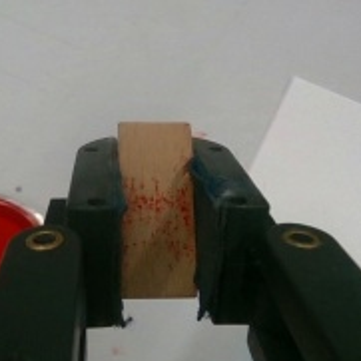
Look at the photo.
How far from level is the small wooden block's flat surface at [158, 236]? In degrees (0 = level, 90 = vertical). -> 19 deg
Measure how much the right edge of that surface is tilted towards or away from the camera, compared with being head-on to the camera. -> 7 deg away from the camera
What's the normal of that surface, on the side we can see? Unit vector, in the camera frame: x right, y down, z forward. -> (0.18, -0.12, -0.98)
